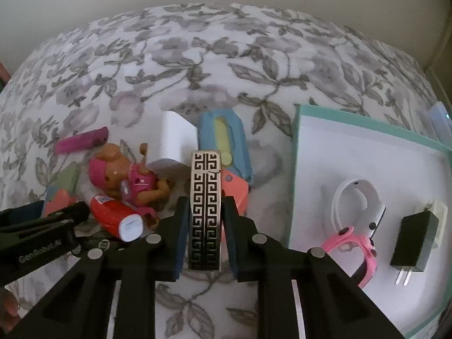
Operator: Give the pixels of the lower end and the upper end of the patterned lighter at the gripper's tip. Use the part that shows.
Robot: (x=204, y=270) and (x=207, y=150)
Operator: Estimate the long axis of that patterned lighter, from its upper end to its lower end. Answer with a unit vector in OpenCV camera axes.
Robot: (0.01, 0.95, -0.31)
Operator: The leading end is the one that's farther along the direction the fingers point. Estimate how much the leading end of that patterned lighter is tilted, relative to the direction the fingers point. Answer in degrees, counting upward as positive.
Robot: 52
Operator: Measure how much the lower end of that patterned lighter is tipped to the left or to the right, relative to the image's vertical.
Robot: to the left by 2 degrees
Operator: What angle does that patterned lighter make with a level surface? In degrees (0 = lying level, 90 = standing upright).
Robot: 2 degrees
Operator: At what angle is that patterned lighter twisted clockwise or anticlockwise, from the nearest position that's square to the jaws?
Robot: clockwise by 2 degrees
